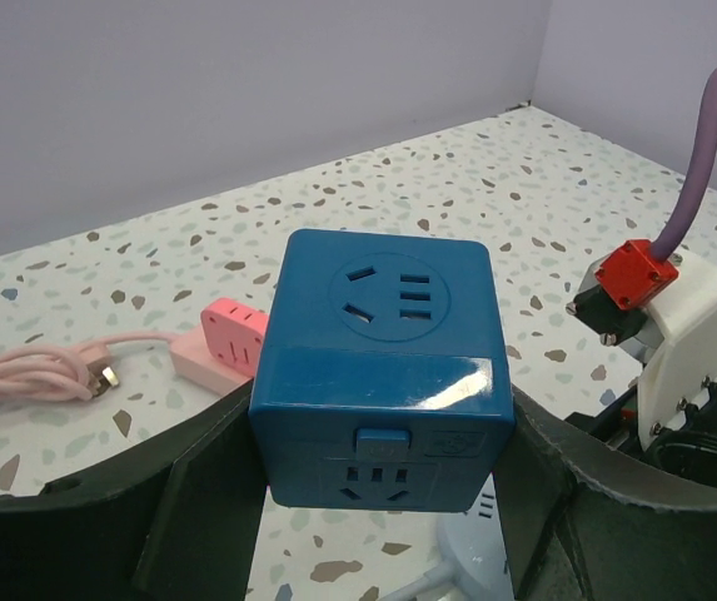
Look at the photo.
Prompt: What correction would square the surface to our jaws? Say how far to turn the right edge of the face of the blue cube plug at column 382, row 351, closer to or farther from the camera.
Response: turn it 4° closer to the camera

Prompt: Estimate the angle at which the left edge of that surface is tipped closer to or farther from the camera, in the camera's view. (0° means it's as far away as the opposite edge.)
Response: 3° closer

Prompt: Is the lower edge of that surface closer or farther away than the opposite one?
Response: closer

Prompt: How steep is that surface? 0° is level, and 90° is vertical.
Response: 6°

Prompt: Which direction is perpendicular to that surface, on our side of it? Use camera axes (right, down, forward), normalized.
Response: [0.01, -0.66, -0.75]

